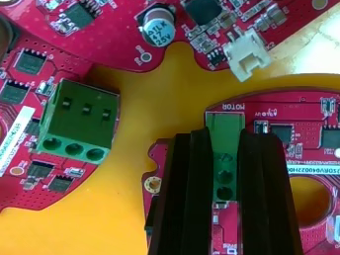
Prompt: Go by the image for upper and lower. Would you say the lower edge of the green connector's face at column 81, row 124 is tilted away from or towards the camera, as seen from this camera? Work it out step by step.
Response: Normal (right, down, forward): (0.52, -0.36, -0.78)
Result: towards the camera

